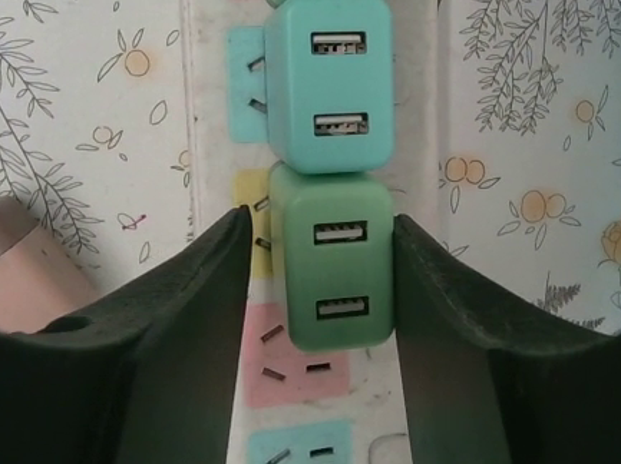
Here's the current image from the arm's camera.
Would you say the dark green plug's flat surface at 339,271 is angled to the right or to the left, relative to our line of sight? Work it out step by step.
Normal (right, down, forward): x=0.12, y=0.24, z=-0.96
Result: right
